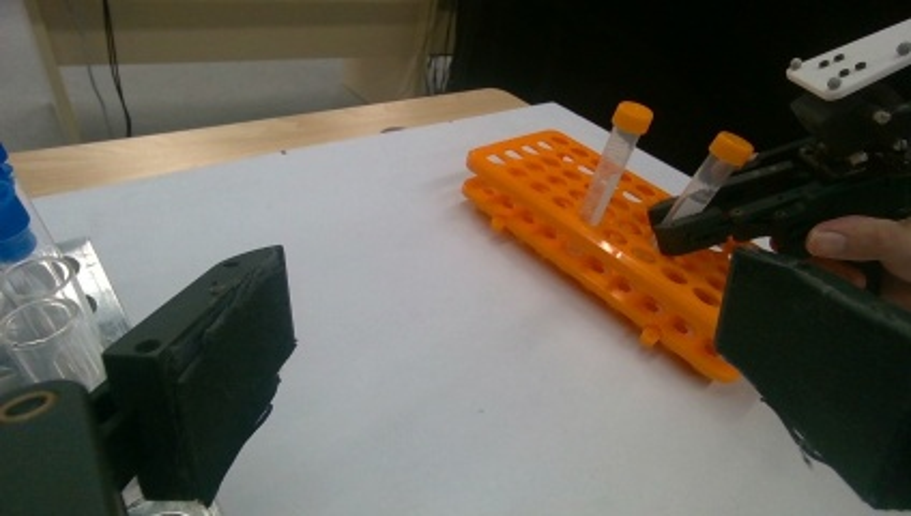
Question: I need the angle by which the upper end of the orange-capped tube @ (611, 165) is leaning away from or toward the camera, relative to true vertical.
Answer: toward by 4 degrees

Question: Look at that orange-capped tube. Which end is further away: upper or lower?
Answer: lower

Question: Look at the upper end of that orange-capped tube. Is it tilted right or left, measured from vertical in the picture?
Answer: right

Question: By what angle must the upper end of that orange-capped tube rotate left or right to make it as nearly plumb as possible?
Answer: turn it right by 2 degrees

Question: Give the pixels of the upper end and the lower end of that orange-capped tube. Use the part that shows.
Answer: (637, 103) and (586, 223)

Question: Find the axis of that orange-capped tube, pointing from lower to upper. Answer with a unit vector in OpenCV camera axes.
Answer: x=0.15, y=-0.73, z=-0.66

